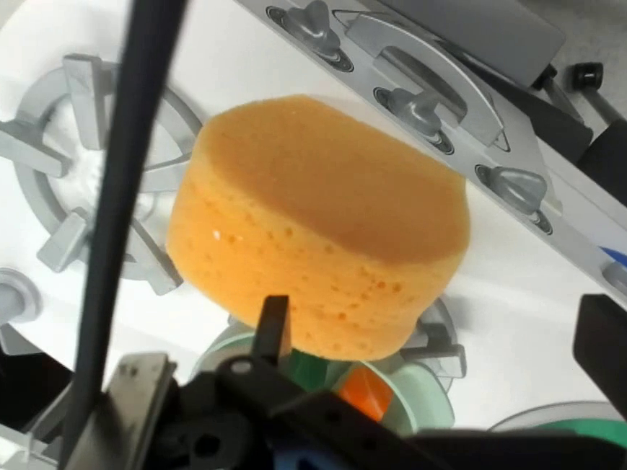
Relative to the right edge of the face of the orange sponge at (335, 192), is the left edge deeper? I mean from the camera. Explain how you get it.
Normal (right, down, forward): (0.29, -0.75, -0.59)
Result: No.
